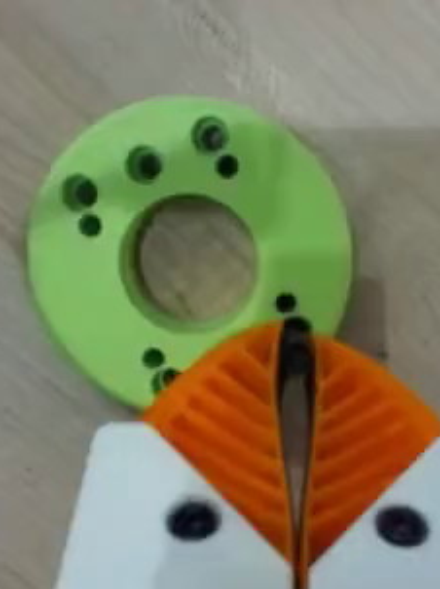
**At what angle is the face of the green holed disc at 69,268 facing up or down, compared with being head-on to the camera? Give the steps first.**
Normal (right, down, forward): x=-0.08, y=0.13, z=-0.99
Result: 6 degrees down.

